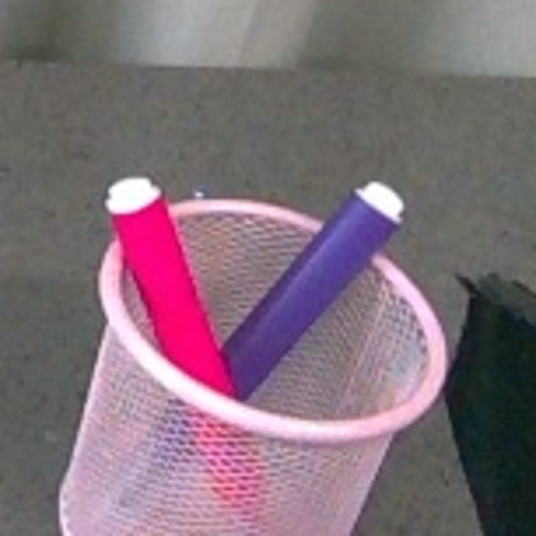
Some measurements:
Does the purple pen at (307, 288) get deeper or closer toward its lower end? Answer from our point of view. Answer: deeper
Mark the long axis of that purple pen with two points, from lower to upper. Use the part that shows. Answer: (223, 384) and (392, 190)
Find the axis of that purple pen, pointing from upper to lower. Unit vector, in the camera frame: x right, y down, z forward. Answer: x=-0.49, y=0.61, z=0.63
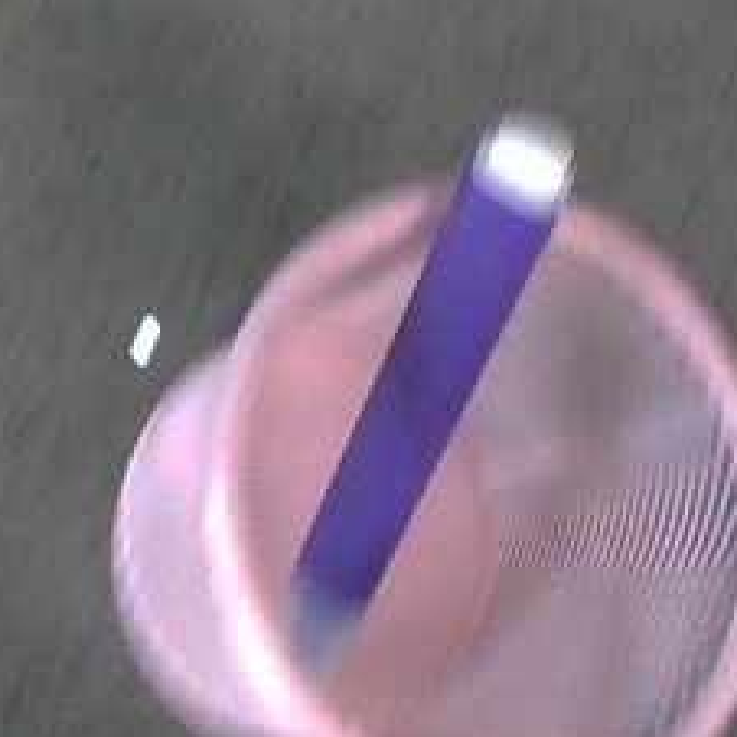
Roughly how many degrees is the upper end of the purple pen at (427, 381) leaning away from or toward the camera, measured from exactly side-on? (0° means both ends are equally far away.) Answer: 35 degrees toward
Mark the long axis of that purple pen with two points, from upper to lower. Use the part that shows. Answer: (548, 122) and (294, 663)
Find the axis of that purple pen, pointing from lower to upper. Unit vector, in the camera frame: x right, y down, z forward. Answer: x=0.35, y=-0.76, z=-0.55
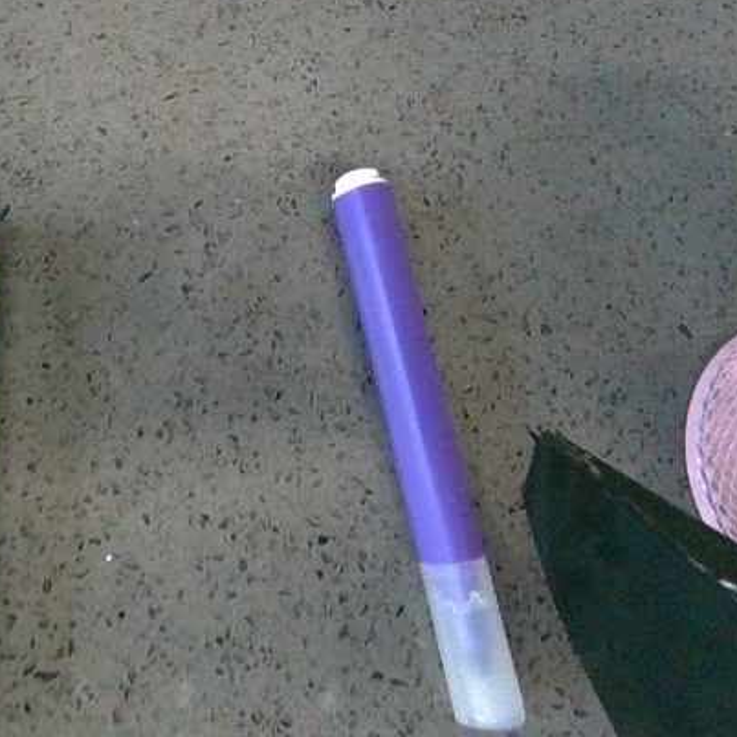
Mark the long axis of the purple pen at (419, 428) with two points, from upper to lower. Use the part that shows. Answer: (354, 170) and (494, 729)
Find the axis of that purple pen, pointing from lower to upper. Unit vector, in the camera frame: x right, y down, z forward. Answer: x=-0.22, y=-0.97, z=0.10
